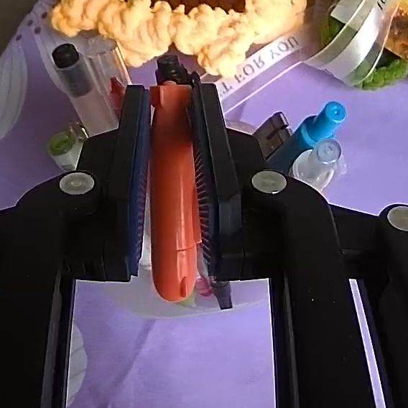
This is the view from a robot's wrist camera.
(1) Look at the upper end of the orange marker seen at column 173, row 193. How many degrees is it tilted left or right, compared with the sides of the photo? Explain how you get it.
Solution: Ends: upper column 169, row 82; lower column 177, row 302
Result: 2 degrees left.
